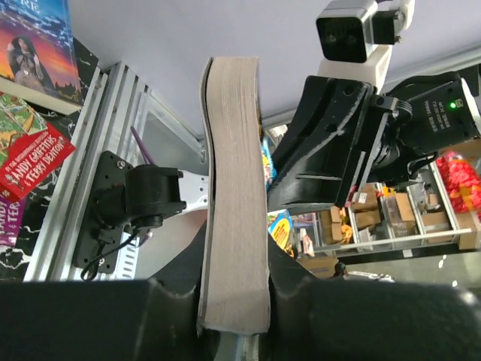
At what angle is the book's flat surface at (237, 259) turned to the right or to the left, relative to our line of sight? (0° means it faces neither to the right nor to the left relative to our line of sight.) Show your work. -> Normal (right, down, forward): [-0.03, -0.41, -0.91]
Result: 3° left
